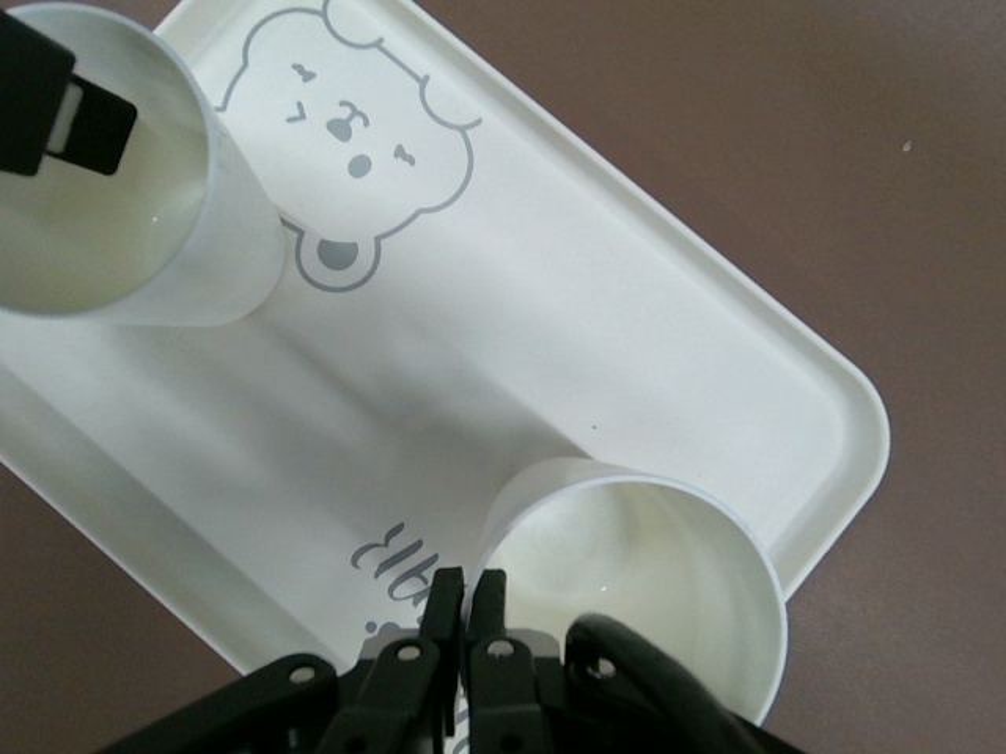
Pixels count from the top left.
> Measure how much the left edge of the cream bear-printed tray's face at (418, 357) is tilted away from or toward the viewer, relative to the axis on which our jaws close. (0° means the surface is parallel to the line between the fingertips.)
0°
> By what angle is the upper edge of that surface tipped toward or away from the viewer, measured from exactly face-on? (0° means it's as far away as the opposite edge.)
away from the viewer by 7°
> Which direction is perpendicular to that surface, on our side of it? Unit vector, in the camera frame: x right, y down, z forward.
[0.01, -0.08, -1.00]
